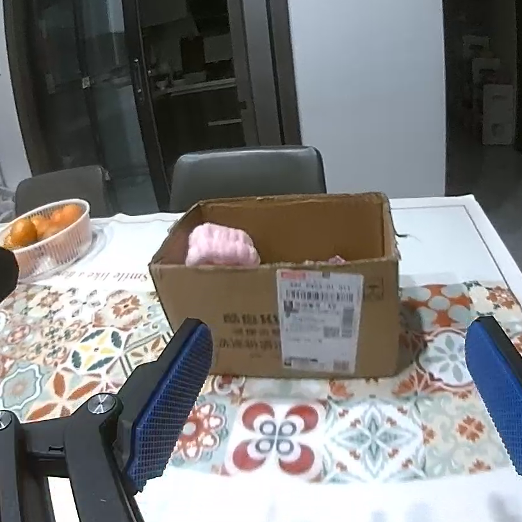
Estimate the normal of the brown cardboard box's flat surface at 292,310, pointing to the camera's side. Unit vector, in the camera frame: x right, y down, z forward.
(-0.21, 0.55, -0.81)
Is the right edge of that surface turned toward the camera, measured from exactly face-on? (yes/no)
Yes.
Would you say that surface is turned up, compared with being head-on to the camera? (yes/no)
No.
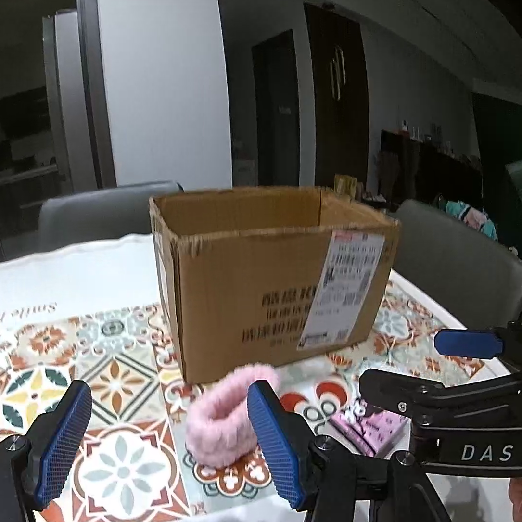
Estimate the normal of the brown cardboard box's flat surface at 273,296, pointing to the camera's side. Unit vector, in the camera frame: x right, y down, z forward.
(0.42, 0.42, -0.80)
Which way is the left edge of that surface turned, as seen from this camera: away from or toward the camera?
Toward.
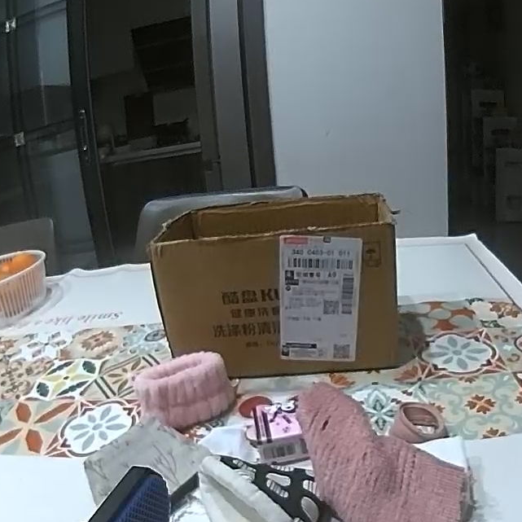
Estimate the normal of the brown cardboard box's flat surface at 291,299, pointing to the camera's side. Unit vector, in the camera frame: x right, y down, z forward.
(-0.14, 0.33, -0.93)
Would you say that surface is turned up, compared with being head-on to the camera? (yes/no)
No.
